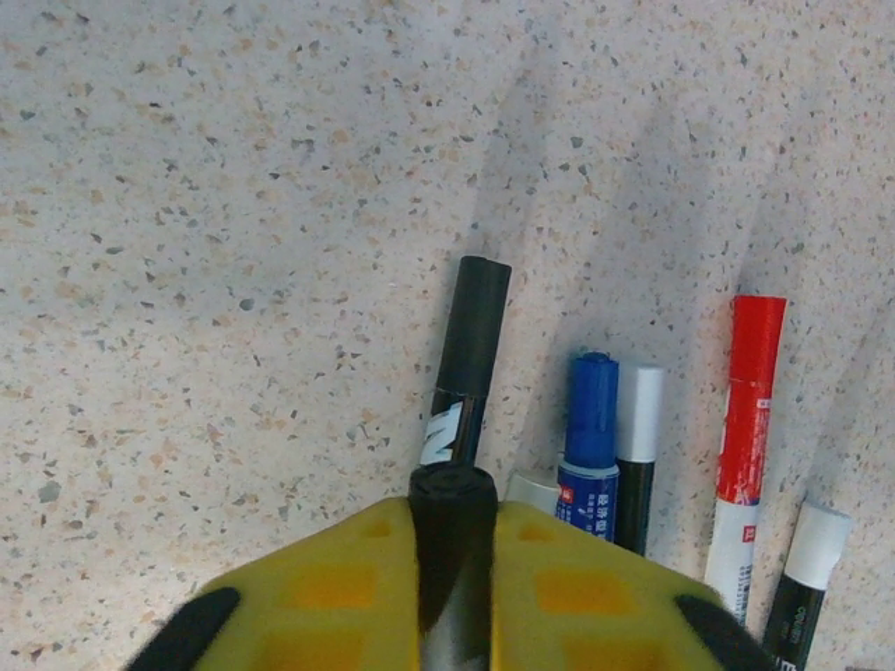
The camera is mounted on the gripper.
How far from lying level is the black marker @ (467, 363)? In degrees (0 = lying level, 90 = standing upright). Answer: 2°
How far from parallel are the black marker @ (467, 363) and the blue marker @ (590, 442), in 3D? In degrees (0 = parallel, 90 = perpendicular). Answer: 9°
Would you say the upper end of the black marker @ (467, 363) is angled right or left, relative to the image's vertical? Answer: right
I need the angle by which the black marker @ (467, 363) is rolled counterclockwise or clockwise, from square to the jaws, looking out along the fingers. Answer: clockwise by 14°
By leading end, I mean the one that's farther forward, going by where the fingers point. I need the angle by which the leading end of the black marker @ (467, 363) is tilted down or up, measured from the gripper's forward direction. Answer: up by 62°
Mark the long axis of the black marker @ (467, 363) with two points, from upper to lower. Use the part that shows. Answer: (490, 259) and (443, 469)
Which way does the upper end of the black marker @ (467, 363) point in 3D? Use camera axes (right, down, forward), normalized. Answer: (0.22, -0.98, 0.01)
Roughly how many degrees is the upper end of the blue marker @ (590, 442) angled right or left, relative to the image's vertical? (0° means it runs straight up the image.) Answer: right by 4°
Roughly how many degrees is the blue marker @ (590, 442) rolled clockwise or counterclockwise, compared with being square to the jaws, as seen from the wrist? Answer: clockwise by 4°
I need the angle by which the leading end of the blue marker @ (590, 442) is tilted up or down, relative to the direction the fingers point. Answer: up by 63°
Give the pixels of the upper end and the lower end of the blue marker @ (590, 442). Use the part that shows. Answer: (596, 353) and (584, 536)
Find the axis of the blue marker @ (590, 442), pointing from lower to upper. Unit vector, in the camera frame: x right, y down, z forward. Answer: (0.06, -1.00, 0.00)
